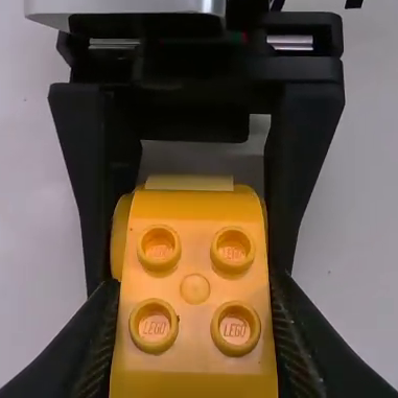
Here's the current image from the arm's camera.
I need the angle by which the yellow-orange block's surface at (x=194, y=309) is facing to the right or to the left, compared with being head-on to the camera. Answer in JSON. {"direction": "left", "degrees": 2}
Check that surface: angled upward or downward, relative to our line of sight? Up.
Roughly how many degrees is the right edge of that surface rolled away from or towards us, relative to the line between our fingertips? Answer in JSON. {"direction": "towards", "degrees": 2}
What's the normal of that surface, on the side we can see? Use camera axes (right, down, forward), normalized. (-0.02, -0.47, -0.88)
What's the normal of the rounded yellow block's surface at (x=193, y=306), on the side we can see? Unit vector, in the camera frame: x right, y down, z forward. (-0.01, -0.47, -0.88)
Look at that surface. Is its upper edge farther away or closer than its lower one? Farther away.
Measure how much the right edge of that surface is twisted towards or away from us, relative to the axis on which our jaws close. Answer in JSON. {"direction": "towards", "degrees": 2}
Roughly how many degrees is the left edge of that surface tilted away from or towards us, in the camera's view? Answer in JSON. {"direction": "away", "degrees": 1}
